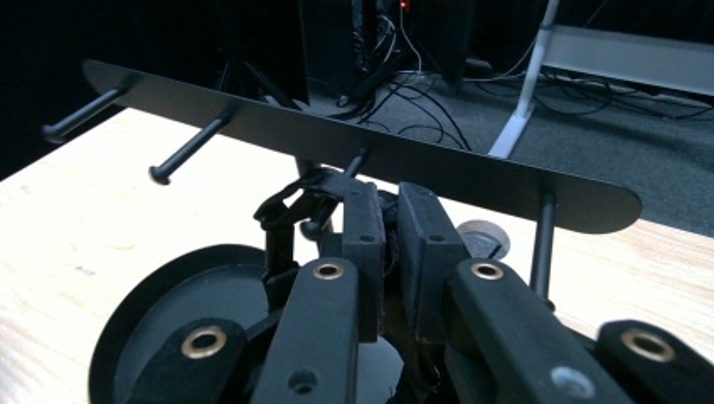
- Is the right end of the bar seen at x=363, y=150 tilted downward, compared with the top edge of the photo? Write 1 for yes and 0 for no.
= 1
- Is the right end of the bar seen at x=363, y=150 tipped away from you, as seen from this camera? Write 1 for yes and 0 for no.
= 0
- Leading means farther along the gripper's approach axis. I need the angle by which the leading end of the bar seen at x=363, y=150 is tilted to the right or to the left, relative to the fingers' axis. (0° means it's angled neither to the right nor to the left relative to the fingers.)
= To the left by 67 degrees.
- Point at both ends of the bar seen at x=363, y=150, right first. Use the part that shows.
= x=637, y=222 and x=81, y=77
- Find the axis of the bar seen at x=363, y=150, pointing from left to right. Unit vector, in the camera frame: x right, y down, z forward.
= (0.91, 0.28, -0.31)
